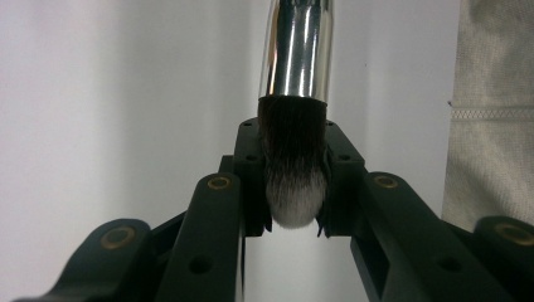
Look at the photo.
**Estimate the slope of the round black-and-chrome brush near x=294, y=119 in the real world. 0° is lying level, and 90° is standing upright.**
3 degrees

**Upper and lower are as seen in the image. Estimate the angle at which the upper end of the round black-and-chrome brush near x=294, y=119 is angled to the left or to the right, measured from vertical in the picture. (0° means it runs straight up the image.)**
to the right by 2 degrees

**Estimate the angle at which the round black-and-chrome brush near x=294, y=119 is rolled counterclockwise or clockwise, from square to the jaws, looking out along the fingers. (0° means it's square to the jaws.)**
clockwise by 2 degrees

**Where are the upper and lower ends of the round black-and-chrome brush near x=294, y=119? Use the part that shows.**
x=299, y=0 and x=290, y=227

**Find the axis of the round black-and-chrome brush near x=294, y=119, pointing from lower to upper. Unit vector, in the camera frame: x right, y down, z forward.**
x=0.04, y=-1.00, z=-0.05

